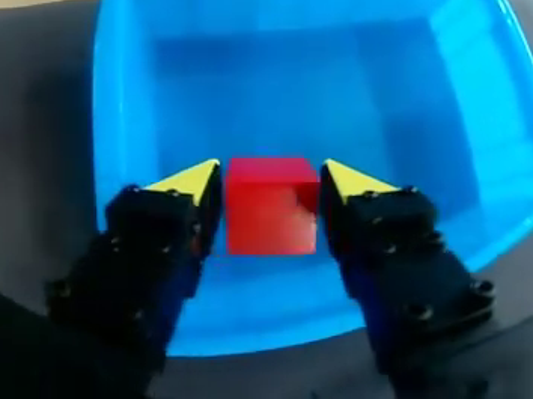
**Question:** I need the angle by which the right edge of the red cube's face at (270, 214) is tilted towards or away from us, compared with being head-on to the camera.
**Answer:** Away by 6 deg

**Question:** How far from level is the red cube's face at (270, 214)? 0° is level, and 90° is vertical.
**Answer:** 17 deg

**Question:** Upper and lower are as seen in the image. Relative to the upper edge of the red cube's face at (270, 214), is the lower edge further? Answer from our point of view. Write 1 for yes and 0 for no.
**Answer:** 1

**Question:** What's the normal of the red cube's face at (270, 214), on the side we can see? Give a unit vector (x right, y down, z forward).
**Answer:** (0.08, 0.32, -0.94)

